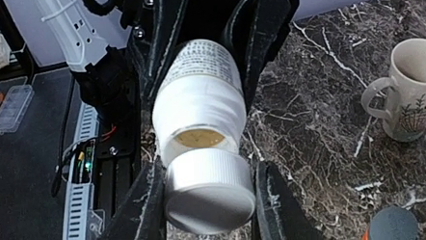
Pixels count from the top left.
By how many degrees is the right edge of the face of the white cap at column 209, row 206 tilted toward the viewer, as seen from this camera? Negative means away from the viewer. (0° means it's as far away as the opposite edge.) -4
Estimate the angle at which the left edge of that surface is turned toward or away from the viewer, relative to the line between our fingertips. 3° toward.
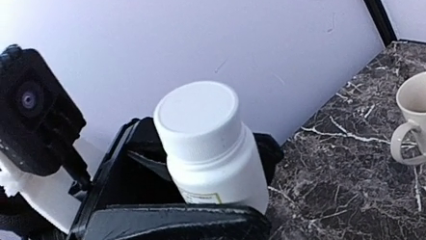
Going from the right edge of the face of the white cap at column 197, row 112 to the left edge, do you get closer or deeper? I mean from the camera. Deeper.
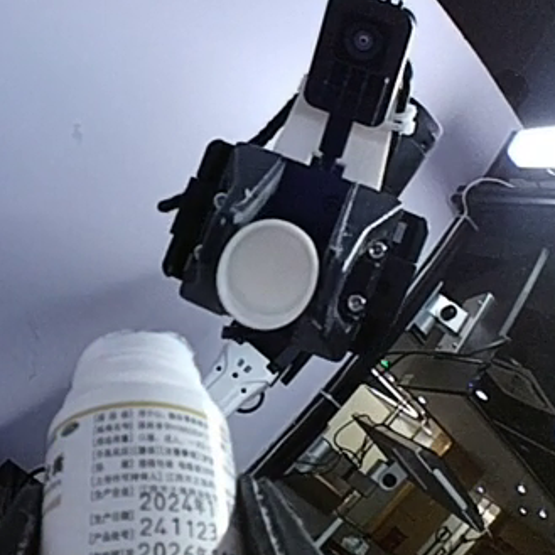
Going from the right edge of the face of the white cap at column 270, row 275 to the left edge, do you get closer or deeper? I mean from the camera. Deeper.
